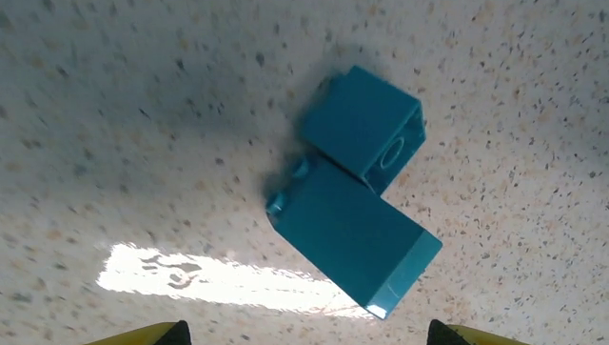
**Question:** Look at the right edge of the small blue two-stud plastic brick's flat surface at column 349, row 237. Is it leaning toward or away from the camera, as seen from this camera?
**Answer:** Toward.

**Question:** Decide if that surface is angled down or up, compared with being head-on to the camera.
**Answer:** Up.

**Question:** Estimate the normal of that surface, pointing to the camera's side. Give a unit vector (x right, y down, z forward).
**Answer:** [-0.39, -0.30, -0.87]

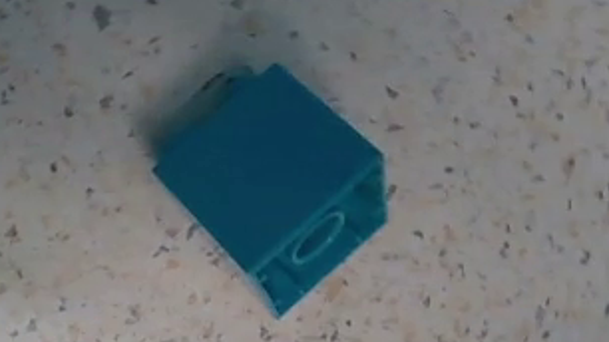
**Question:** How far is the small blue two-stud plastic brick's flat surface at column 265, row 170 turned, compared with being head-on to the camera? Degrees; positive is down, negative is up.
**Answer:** -27

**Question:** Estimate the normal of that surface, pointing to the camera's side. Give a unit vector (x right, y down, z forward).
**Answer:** [-0.15, -0.45, -0.88]

